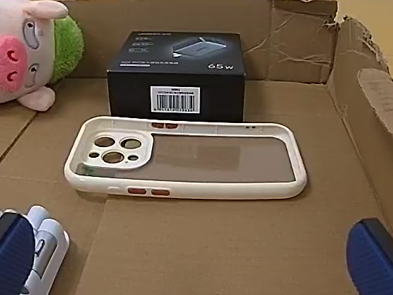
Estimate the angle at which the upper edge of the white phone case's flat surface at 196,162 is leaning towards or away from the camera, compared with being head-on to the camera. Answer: 54° away from the camera
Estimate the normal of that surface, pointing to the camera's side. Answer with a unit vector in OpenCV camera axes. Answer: [0.03, -0.83, -0.56]
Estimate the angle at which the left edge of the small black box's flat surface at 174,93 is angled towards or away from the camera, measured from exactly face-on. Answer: 5° away from the camera
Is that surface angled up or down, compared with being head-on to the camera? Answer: down
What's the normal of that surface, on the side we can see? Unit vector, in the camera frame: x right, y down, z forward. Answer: [-0.04, 0.48, -0.88]
